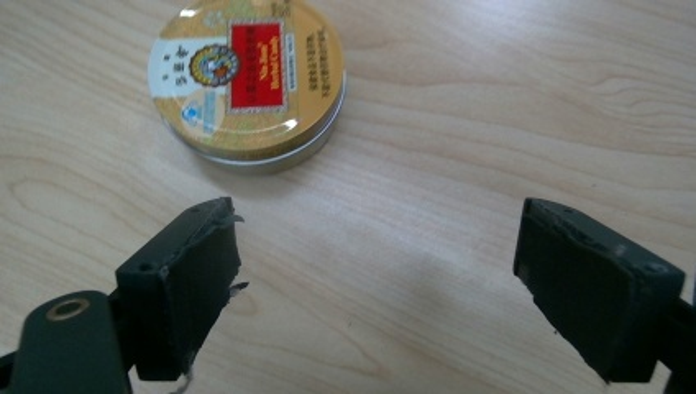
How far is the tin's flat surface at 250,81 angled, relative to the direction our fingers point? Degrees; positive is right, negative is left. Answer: 3
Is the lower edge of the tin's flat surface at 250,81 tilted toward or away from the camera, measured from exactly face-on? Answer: Toward.
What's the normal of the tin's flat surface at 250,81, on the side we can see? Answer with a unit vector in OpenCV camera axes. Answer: x=0.05, y=-0.30, z=-0.95
